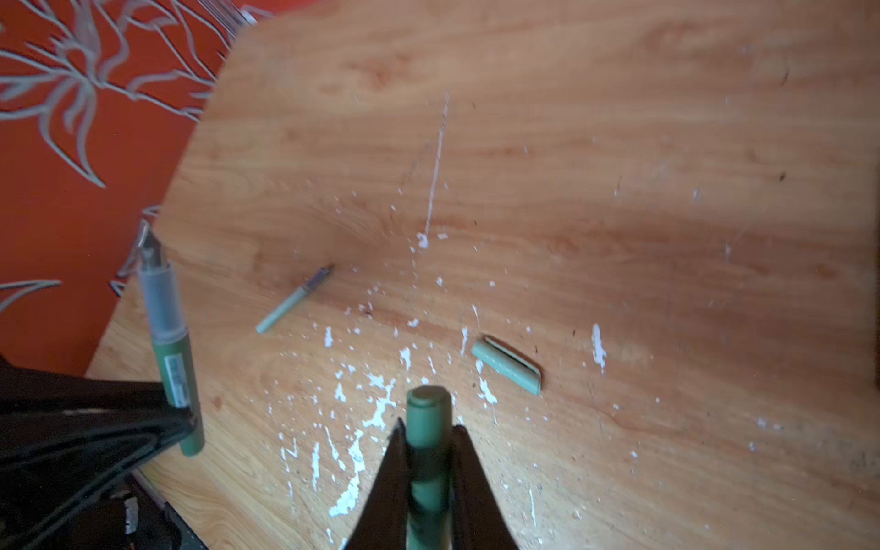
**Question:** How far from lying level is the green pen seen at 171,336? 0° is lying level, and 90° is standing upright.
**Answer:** 35 deg

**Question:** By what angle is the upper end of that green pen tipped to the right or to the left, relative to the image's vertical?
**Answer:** left by 13 deg

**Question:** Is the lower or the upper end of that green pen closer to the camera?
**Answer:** upper

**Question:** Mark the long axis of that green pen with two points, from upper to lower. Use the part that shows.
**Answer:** 145,220 and 198,453

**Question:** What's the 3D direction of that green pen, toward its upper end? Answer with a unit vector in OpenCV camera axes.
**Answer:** x=0.23, y=-0.84, z=-0.49

